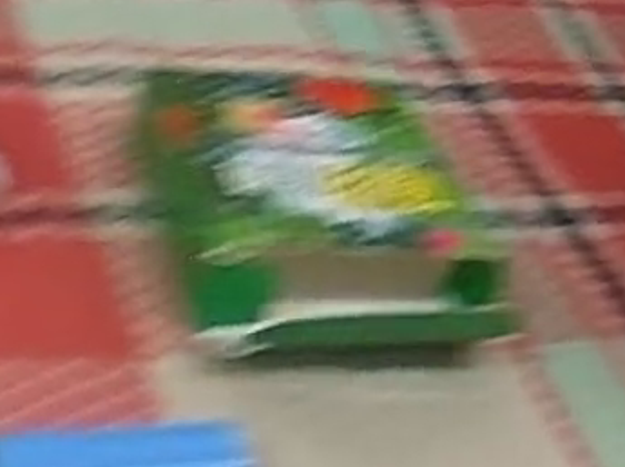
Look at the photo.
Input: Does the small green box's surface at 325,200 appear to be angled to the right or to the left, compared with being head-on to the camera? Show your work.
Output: Normal (right, down, forward): (0.26, -0.77, -0.59)
Result: To the right.
